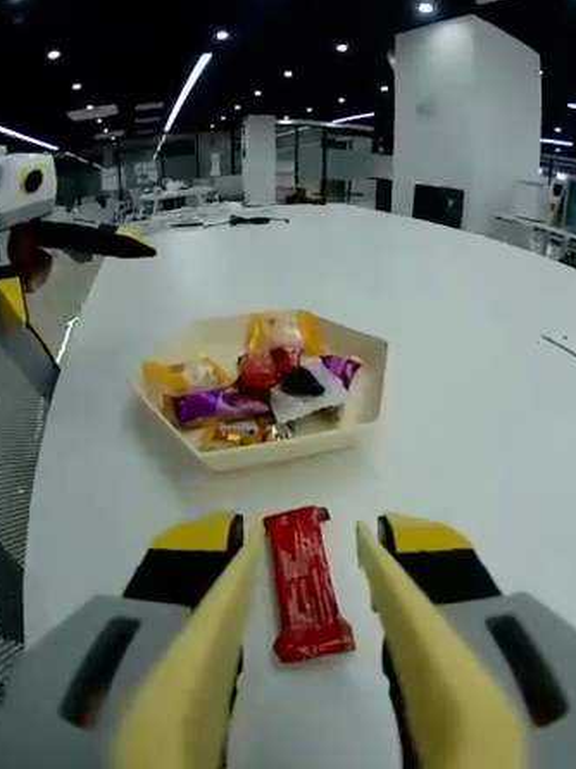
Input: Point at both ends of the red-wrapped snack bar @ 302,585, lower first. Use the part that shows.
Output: 316,660 and 290,508
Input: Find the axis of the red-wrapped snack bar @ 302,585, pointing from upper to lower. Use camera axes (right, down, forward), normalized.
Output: [0.10, 0.58, -0.81]
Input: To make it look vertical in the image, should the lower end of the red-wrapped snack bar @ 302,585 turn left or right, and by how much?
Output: Turn it left by 9°
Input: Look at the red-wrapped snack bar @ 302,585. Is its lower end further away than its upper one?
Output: No
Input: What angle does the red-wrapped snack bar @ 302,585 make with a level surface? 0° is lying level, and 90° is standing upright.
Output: 2°
